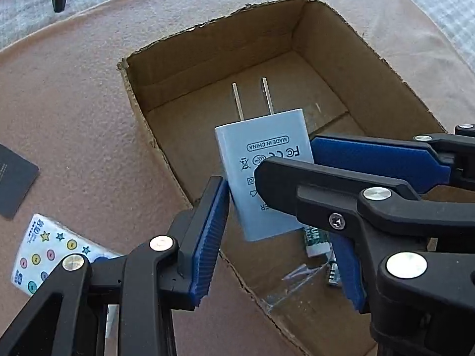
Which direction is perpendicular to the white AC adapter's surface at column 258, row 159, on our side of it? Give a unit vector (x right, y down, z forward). [0.05, -0.01, -1.00]
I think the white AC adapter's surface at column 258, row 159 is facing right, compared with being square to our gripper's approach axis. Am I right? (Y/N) Y
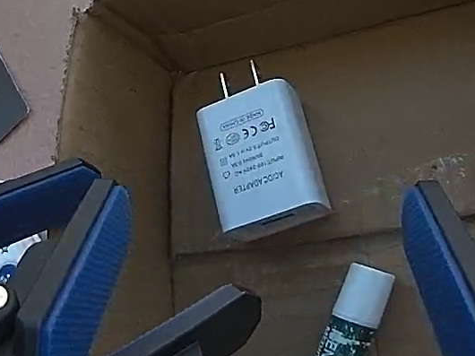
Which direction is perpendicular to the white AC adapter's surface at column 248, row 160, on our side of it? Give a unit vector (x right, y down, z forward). [-0.35, -0.23, -0.91]
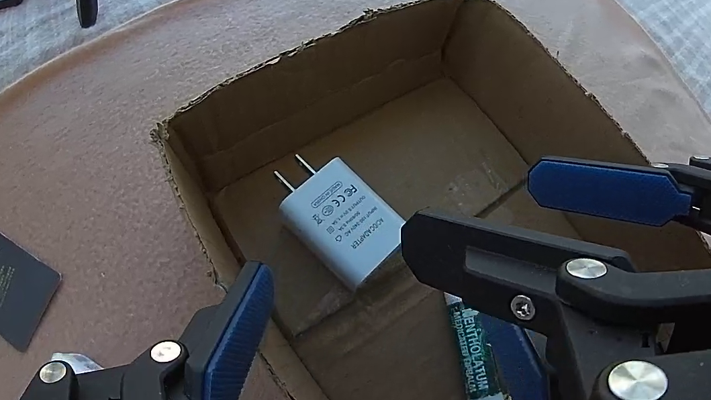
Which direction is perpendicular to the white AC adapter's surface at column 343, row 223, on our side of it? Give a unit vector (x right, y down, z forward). [0.17, -0.39, -0.90]
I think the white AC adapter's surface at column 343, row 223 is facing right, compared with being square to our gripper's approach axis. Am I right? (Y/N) Y
